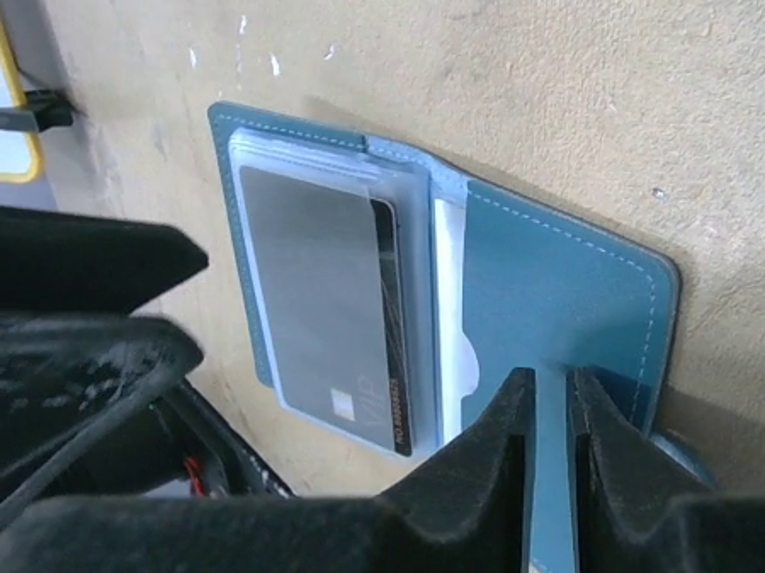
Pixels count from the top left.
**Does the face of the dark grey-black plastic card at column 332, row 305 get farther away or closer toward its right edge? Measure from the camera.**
Closer.

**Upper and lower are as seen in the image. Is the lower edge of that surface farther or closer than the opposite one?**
Farther.

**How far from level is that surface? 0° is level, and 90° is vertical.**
15°.

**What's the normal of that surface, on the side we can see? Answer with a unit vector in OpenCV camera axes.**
x=-0.66, y=0.40, z=-0.64

